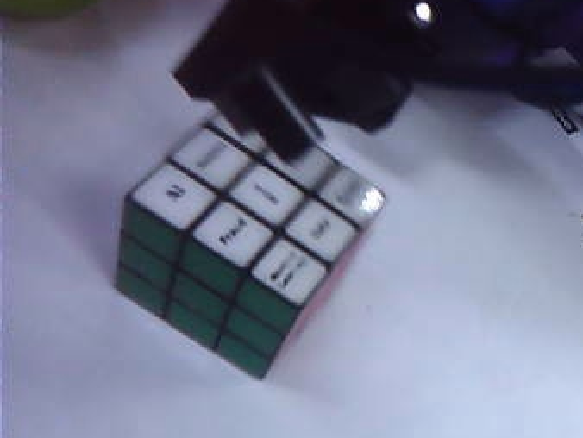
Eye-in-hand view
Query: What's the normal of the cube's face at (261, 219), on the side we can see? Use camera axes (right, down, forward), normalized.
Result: x=0.23, y=-0.53, z=-0.82
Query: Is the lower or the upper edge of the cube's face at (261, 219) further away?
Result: upper
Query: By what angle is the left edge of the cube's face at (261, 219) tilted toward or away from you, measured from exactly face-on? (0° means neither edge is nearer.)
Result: 14° toward
